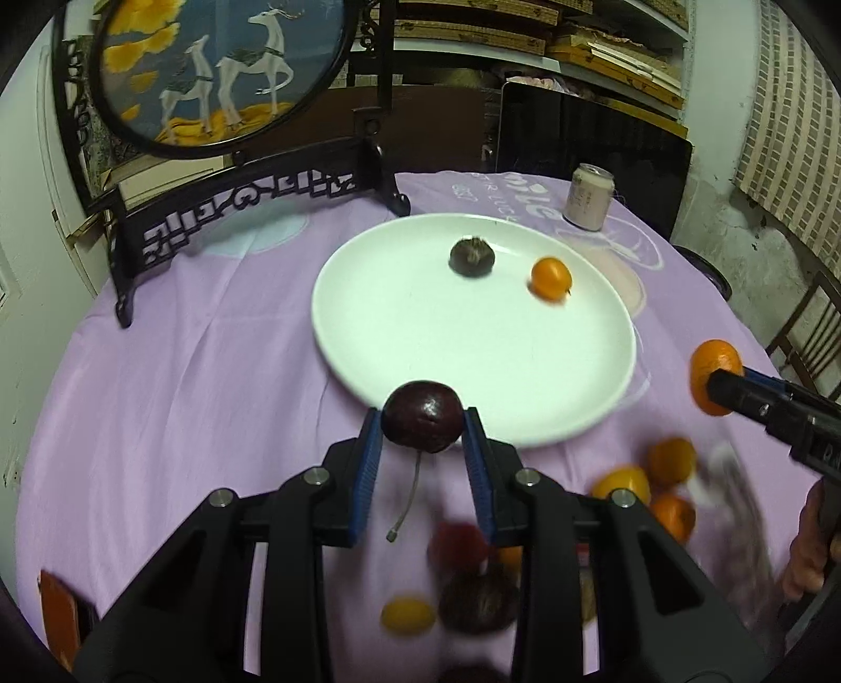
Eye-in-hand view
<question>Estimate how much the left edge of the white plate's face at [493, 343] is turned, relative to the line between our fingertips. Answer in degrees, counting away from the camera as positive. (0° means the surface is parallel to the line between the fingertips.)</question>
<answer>-1</answer>
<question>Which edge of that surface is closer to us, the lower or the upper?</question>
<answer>lower</answer>
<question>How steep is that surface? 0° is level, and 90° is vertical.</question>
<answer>1 degree</answer>
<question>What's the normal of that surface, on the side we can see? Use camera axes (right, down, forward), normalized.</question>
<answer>[0.04, -0.68, -0.74]</answer>
